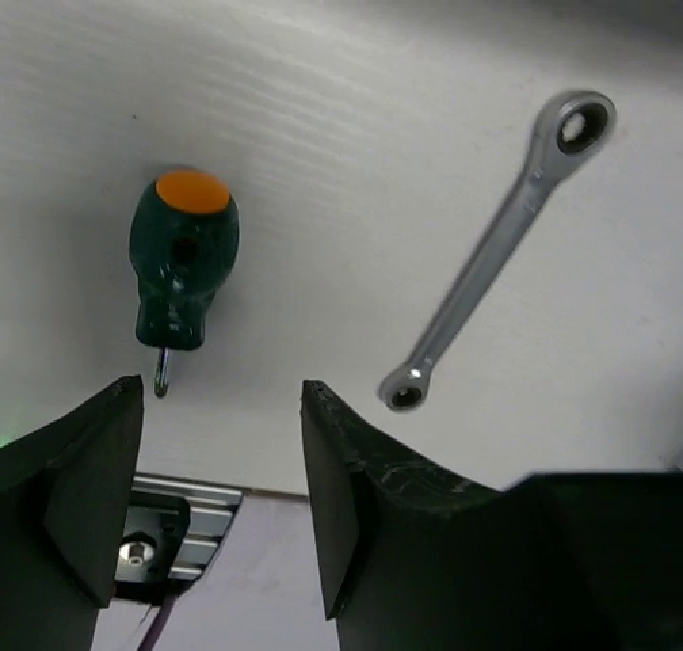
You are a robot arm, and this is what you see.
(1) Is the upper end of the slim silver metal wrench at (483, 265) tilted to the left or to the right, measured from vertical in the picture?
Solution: To the right.
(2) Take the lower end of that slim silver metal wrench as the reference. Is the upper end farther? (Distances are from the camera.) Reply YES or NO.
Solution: NO
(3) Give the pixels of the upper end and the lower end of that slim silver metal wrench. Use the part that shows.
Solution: (594, 91) and (391, 409)
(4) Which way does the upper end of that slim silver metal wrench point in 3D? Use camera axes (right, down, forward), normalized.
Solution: [0.39, -0.78, -0.48]
